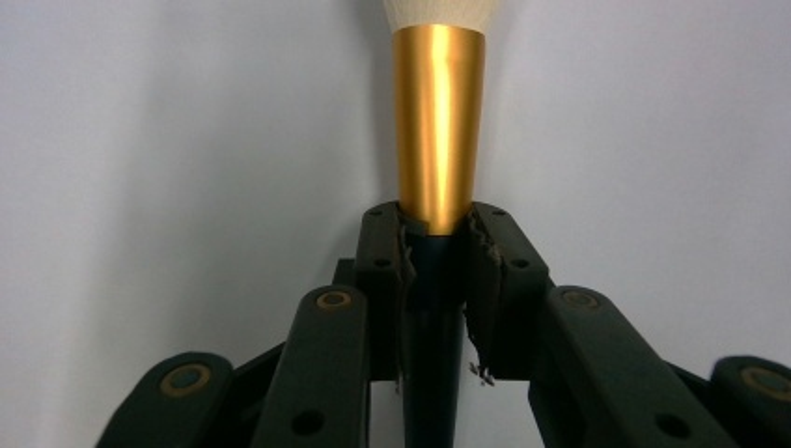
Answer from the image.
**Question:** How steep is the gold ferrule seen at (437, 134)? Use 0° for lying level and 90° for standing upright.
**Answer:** 10 degrees

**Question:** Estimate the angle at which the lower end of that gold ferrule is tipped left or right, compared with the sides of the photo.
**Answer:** 2 degrees left

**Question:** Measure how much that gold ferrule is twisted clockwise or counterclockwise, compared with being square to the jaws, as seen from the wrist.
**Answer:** 0 degrees

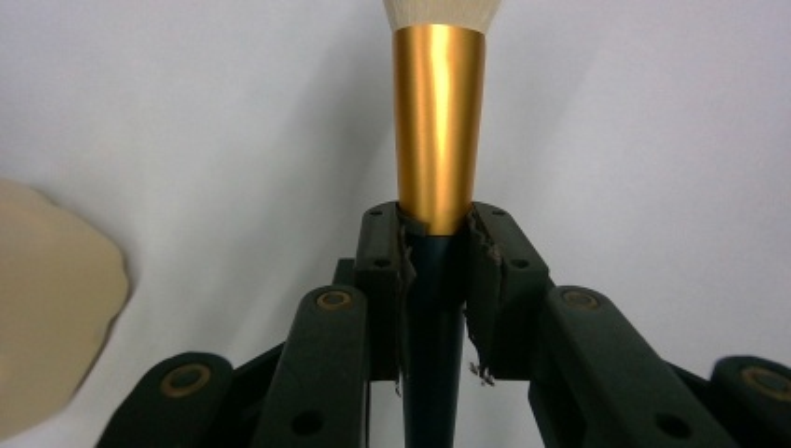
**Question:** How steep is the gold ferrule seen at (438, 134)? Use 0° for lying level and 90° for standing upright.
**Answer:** 26 degrees

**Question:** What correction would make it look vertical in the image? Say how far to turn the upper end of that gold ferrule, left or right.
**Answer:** turn it 2 degrees left

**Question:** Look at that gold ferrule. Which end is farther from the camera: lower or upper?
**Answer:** lower

